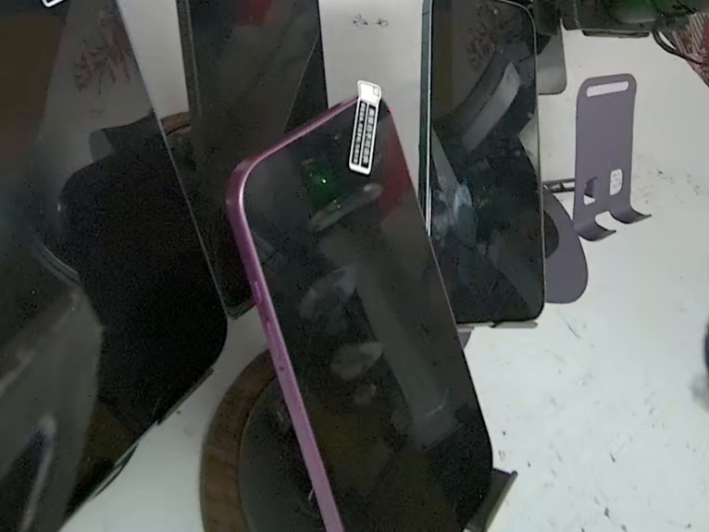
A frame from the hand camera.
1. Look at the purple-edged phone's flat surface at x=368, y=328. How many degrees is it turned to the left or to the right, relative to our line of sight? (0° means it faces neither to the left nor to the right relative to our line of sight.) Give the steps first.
Normal (right, down, forward): (0.68, 0.08, -0.73)
Result: Right by 44°.
